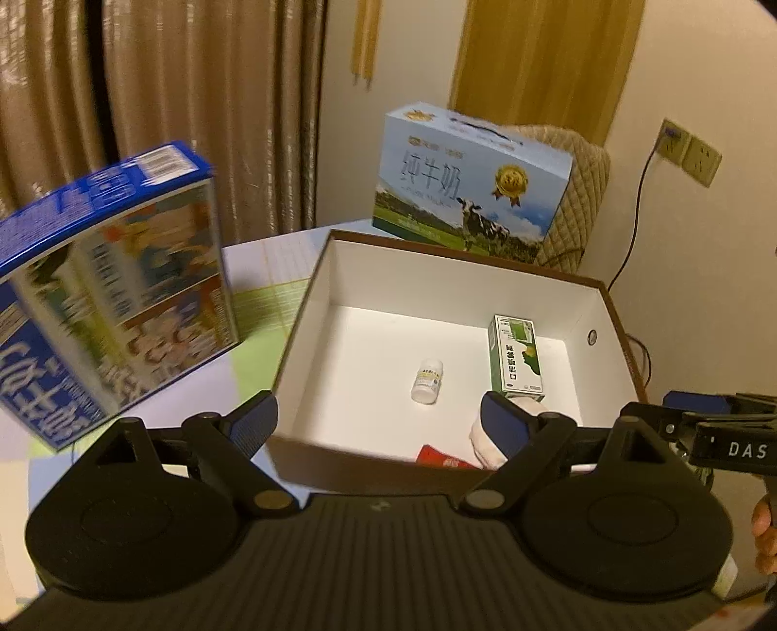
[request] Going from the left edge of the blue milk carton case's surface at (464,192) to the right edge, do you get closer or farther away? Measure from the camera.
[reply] Closer
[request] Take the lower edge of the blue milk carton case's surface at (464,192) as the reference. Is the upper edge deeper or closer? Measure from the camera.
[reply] Closer
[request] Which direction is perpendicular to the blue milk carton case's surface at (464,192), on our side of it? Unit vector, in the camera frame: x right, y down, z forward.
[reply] x=-0.48, y=0.58, z=-0.65
